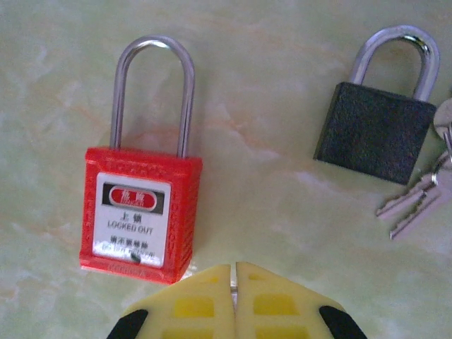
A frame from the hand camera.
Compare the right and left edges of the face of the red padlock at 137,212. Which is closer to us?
The right edge.
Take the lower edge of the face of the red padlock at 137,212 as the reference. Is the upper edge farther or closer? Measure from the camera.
Closer.
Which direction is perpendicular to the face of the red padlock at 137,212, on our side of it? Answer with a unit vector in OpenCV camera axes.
x=-0.13, y=0.11, z=-0.99
